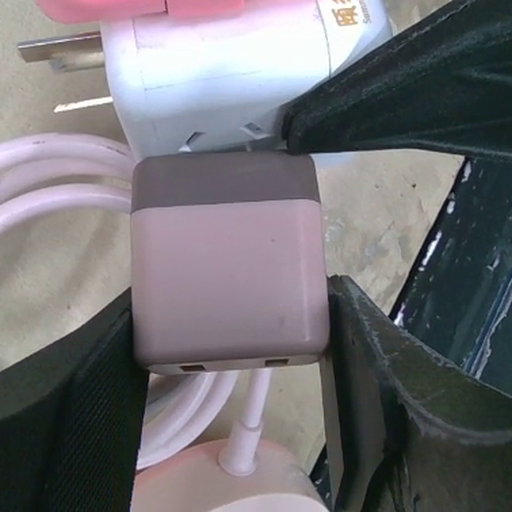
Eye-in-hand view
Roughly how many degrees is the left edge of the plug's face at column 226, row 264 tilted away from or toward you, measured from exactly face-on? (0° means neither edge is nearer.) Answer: away from me by 4°
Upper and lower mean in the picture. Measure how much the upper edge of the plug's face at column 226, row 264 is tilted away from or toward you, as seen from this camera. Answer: away from me by 8°
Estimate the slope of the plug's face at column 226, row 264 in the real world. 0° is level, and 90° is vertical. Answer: 34°
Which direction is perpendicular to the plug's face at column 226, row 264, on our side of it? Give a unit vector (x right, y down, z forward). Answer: (-0.01, -0.15, -0.99)
